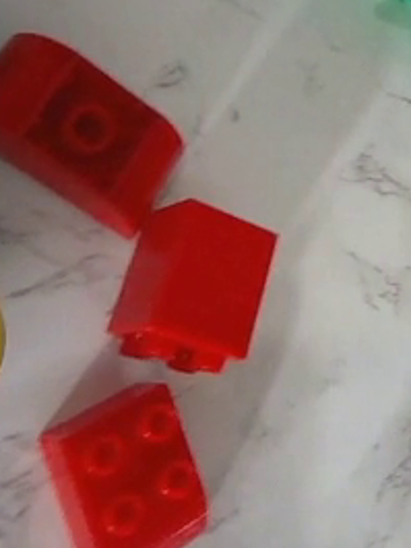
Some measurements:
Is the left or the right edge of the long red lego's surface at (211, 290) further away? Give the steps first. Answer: Normal (right, down, forward): x=0.45, y=-0.08, z=-0.89
Result: right
